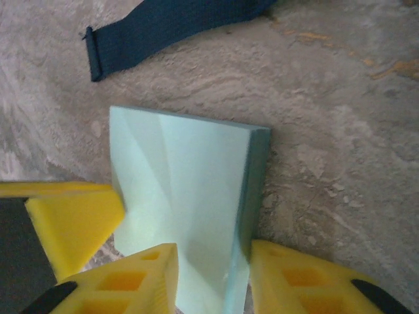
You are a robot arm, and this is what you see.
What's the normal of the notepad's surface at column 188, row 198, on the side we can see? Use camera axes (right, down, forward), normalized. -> [-0.64, 0.13, -0.76]
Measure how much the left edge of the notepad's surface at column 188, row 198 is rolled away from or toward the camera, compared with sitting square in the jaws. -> 40° away
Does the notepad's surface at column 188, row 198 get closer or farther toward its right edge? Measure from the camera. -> closer
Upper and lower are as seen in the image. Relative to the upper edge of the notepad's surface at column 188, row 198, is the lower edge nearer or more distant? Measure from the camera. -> more distant
